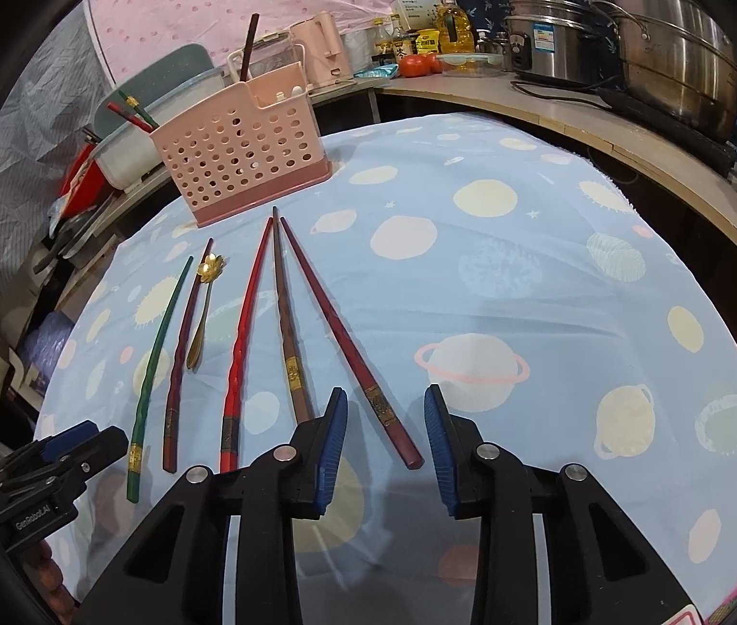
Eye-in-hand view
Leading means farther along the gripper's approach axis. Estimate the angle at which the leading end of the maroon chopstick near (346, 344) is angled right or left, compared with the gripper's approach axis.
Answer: Left by 31 degrees.
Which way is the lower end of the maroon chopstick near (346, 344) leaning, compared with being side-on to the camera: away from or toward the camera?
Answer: Toward the camera.
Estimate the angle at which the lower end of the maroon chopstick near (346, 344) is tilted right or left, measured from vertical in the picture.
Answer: Right by 28 degrees.
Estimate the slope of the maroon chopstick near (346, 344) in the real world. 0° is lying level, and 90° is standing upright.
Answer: 0 degrees.
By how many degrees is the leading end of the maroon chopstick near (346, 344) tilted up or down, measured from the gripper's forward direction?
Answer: Up by 31 degrees.
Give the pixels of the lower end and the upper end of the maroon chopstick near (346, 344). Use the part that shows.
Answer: (418, 469) and (281, 217)
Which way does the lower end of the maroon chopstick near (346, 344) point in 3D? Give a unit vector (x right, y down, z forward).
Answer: [0.42, 0.62, -0.66]
